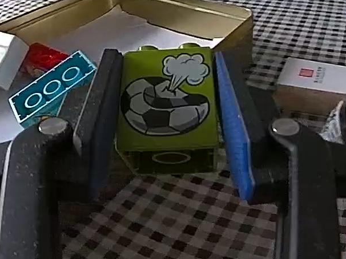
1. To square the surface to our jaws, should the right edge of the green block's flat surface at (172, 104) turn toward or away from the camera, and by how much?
turn it away from the camera by 6 degrees
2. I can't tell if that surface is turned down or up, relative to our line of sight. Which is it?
up
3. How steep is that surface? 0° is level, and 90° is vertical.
23 degrees
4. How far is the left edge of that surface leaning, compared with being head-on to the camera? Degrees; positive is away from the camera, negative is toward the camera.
6
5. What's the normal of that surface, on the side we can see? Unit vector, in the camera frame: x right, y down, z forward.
(-0.09, -0.40, -0.91)
